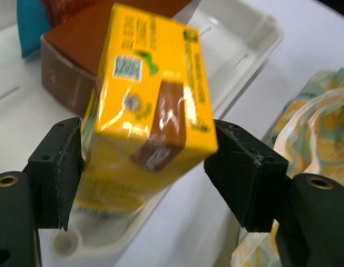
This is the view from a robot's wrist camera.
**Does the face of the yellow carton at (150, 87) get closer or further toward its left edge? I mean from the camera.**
closer

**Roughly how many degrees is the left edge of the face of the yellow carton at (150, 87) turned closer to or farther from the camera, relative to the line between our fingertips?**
closer by 13 degrees

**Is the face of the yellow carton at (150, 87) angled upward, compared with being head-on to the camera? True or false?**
true

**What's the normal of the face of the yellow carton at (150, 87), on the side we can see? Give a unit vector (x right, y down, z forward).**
(0.40, -0.46, -0.80)

